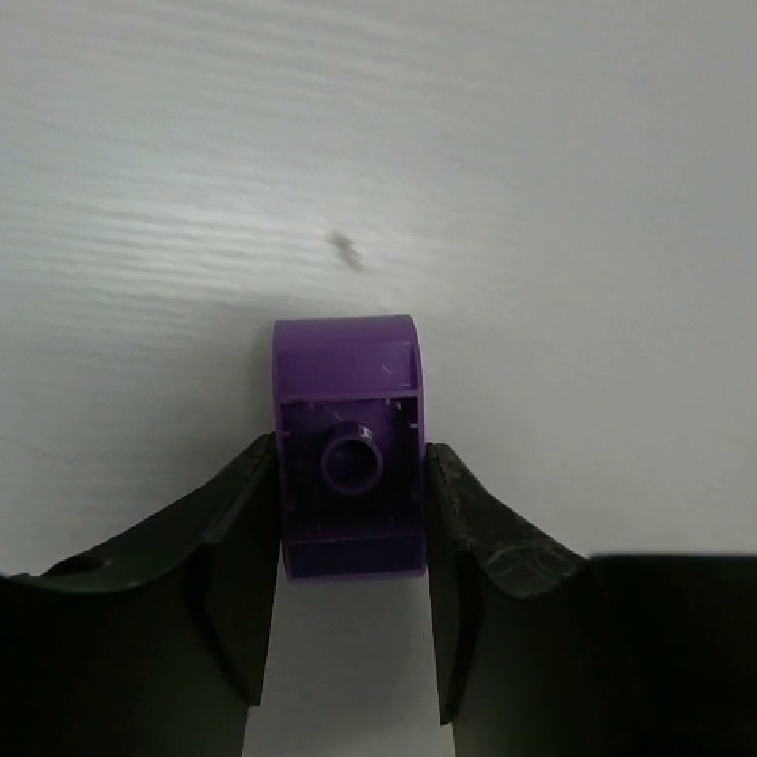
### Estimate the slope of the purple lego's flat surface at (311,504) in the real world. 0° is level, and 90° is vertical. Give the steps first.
Normal (right, down, forward): (0.11, 0.12, -0.99)
Up: (0.17, 0.08, -0.98)
Result: 4 deg.

